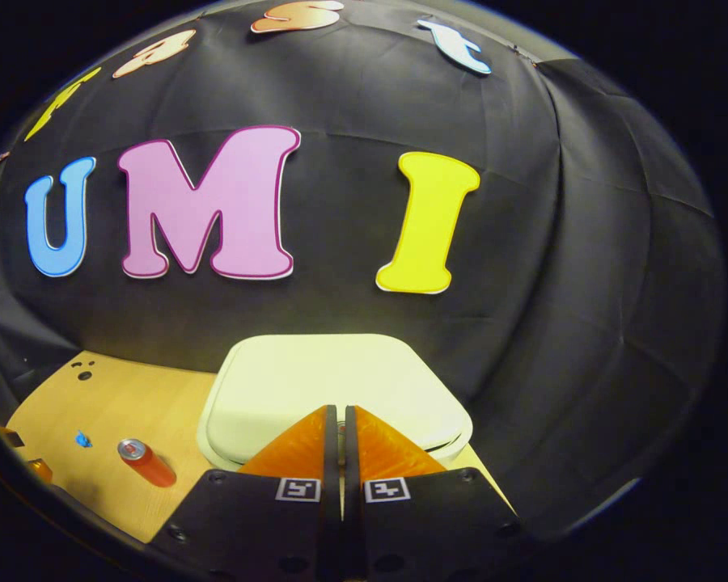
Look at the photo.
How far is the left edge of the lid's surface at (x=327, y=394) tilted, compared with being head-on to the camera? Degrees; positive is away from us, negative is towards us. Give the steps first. Normal (right, down, forward): (0.06, -0.97, -0.25)
Result: -1
